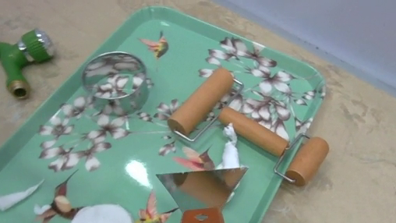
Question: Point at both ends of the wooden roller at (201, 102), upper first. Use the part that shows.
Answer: (229, 71) and (174, 132)

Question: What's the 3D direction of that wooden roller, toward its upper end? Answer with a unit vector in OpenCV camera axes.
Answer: x=0.57, y=-0.63, z=0.53

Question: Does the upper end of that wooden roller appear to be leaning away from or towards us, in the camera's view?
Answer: Away from us

